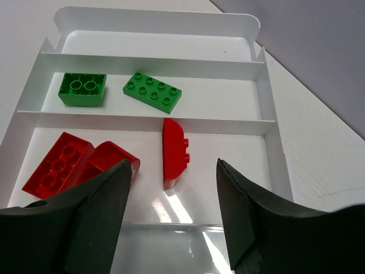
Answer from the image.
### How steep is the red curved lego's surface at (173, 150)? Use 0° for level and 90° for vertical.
7°.

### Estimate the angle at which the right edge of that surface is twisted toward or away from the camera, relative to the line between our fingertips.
Away by 9°.

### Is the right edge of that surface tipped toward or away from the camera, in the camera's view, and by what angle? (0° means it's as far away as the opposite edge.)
Away by 8°.

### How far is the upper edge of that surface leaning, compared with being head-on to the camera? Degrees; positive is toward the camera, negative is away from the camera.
-25

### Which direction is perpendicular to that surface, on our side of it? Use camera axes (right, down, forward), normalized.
(0.16, -0.47, -0.87)

